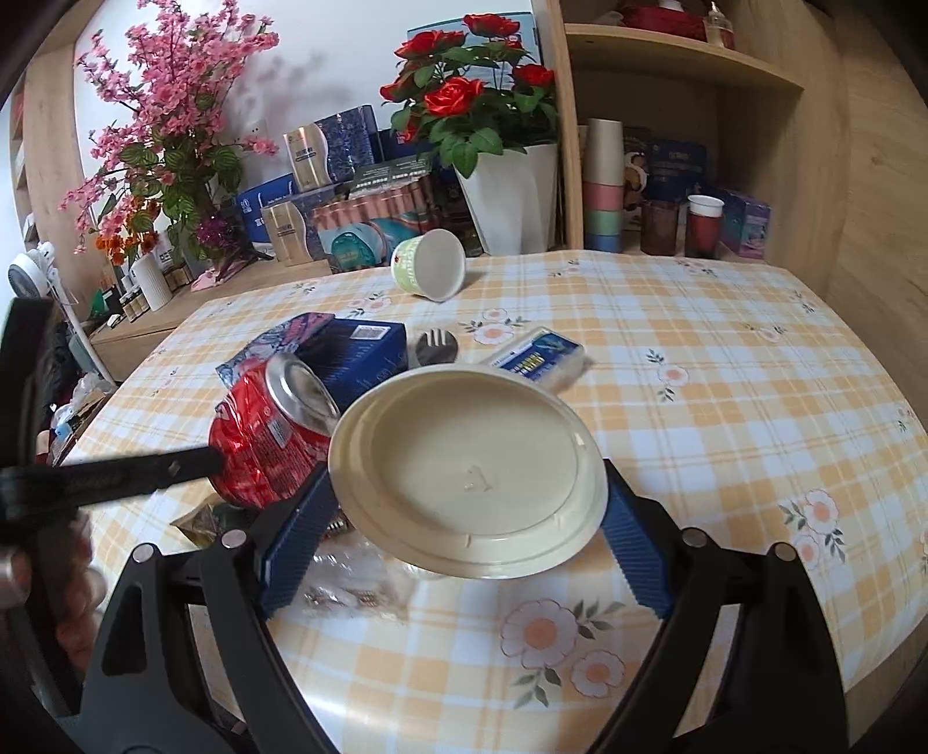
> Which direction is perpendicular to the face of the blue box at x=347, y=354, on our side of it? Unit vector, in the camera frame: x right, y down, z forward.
[-0.13, -0.80, -0.59]
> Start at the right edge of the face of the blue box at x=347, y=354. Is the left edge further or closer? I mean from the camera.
further
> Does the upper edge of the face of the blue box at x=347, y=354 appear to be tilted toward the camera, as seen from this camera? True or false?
false
